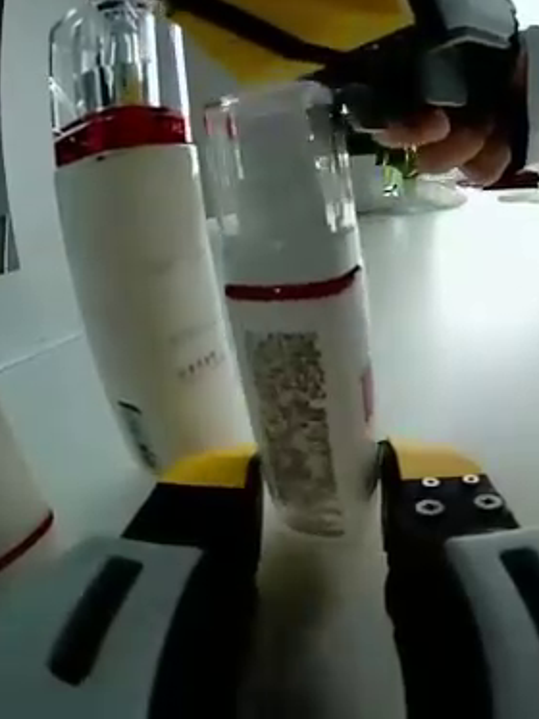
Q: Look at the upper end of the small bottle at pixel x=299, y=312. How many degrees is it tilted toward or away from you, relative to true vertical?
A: 1° toward
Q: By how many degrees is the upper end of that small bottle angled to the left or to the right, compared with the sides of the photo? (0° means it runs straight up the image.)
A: 10° left
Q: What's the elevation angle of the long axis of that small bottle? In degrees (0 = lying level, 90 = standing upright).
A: 88°
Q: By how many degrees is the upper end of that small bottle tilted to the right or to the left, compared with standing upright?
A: 2° left
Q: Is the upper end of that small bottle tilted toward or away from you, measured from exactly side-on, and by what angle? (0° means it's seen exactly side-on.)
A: 28° toward
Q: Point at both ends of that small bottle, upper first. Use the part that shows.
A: x=263, y=87 and x=339, y=536
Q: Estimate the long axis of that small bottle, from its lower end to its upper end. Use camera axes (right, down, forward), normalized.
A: (-0.18, -0.88, -0.44)
